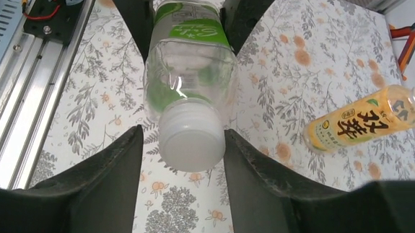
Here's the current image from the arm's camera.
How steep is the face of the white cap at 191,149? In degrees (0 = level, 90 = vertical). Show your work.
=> Normal (right, down, forward): x=0.08, y=0.60, z=-0.80
Up: x=0.36, y=-0.34, z=-0.87
Result: 59 degrees
